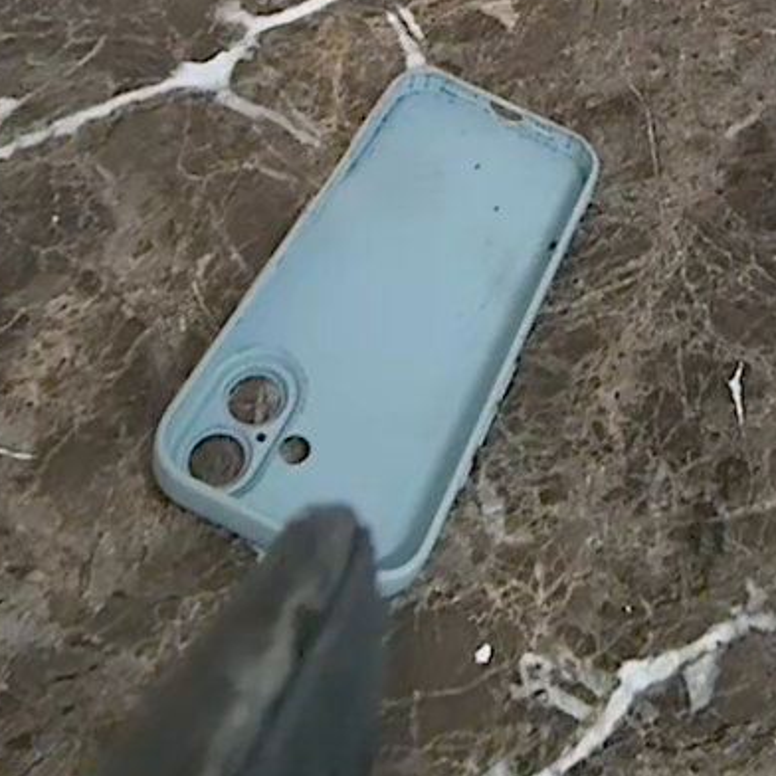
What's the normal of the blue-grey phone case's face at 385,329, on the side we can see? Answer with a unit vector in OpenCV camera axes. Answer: [0.11, -0.52, -0.85]
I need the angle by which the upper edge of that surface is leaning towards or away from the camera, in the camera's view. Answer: 34° away
